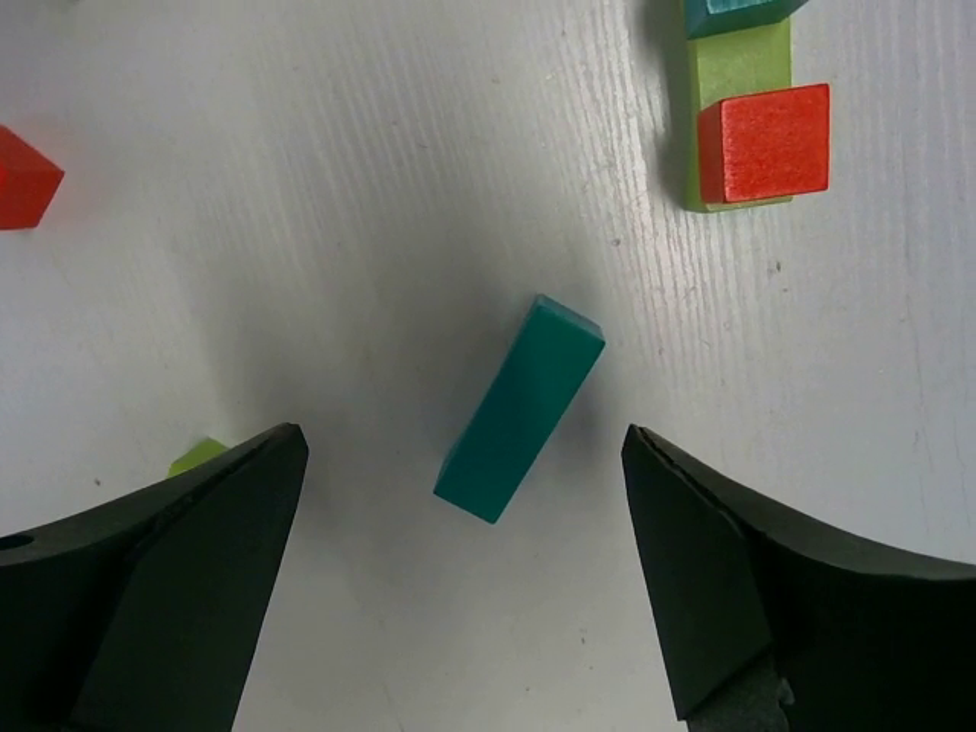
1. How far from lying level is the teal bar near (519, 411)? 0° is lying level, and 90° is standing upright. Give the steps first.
Ends: upper (574, 312); lower (465, 511)
Axis, lower to upper (right, down, forward): x=0.44, y=-0.85, z=-0.28
Up: x=-0.09, y=0.28, z=-0.95
Result: 1°
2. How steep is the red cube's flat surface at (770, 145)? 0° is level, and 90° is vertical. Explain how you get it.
Normal (right, down, forward): x=-0.08, y=0.26, z=-0.96
Up: x=-0.09, y=0.28, z=-0.95
Result: 2°
